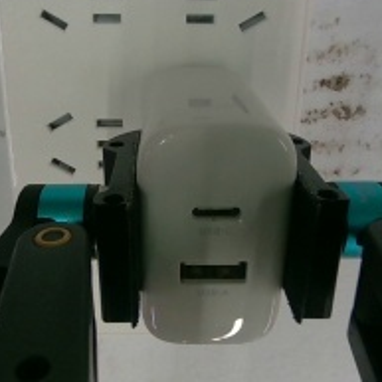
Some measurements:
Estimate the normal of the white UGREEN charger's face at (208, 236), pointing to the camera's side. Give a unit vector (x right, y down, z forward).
x=0.09, y=0.43, z=-0.90
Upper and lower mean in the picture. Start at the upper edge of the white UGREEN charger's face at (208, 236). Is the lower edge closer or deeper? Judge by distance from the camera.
Deeper
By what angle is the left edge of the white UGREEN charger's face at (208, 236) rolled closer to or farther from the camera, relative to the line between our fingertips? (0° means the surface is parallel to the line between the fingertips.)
1 degree closer
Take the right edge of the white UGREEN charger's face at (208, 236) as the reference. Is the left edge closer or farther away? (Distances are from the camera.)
Closer
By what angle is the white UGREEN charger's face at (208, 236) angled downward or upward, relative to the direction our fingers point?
1 degree down
